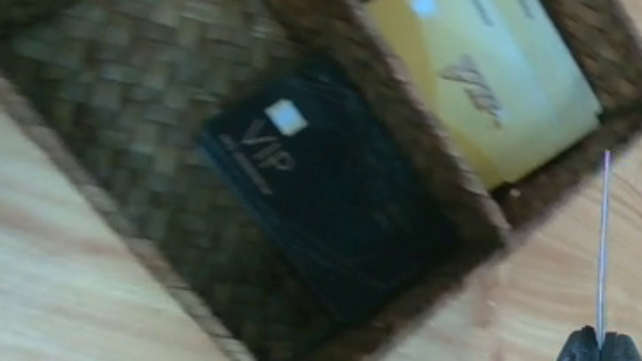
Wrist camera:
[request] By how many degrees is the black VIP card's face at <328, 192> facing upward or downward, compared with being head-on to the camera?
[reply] up by 3°
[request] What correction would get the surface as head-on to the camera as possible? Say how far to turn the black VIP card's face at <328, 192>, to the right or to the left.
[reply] turn it left by 12°
